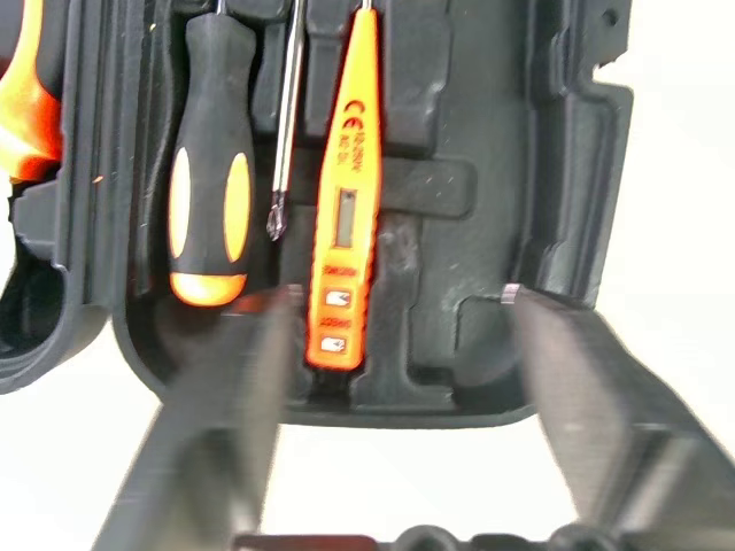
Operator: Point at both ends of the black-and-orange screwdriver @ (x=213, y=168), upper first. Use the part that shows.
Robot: (x=223, y=14) and (x=204, y=307)
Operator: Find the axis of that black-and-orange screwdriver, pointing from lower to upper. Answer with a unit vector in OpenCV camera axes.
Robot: x=0.05, y=-1.00, z=0.03
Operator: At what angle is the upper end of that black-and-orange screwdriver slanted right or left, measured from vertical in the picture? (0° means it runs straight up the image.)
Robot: right by 4 degrees
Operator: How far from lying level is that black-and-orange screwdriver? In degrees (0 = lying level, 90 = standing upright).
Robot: 9 degrees
